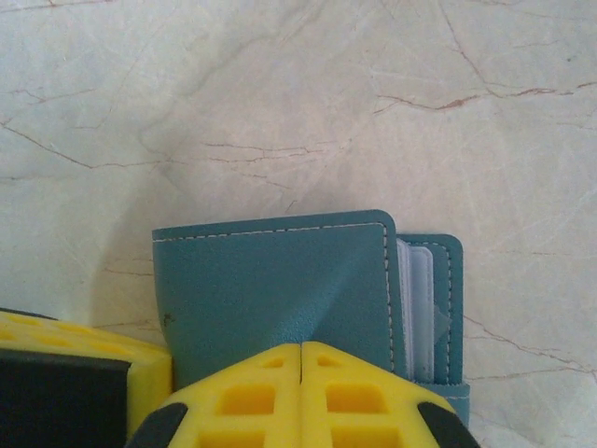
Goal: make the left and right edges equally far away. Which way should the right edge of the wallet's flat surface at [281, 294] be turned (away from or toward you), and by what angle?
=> Turn it 6 deg away from me.
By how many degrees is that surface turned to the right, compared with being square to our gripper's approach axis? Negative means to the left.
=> -4
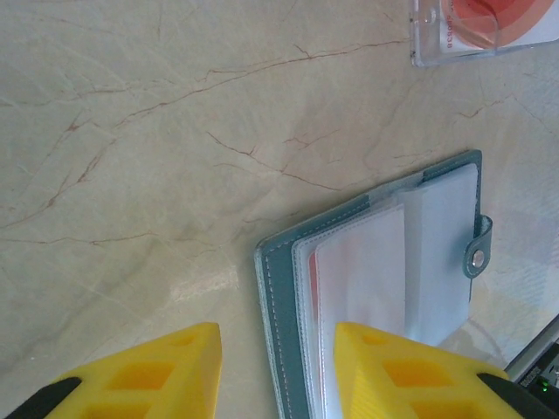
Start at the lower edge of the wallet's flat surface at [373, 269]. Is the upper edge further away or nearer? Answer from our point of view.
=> Nearer.
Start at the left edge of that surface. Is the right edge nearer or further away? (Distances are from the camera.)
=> Further away.
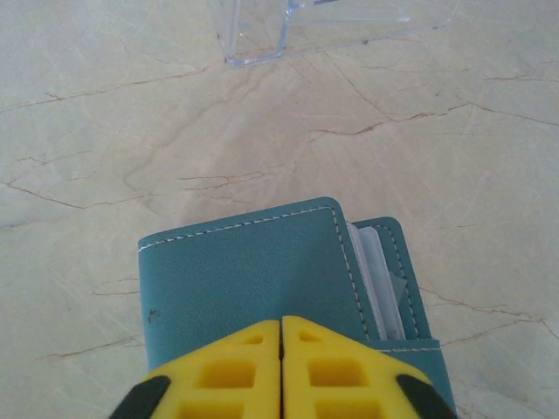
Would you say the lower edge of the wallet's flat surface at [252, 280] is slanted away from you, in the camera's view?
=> No.
